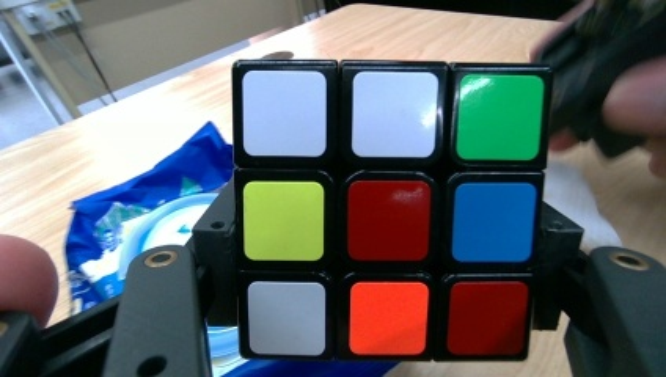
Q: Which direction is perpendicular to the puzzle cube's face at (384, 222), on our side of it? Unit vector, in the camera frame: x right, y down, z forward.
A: x=-0.06, y=0.13, z=-0.99
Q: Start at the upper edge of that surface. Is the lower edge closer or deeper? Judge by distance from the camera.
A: Deeper.
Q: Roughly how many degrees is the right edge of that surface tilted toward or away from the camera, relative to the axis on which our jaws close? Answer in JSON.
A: {"direction": "toward", "degrees": 3}
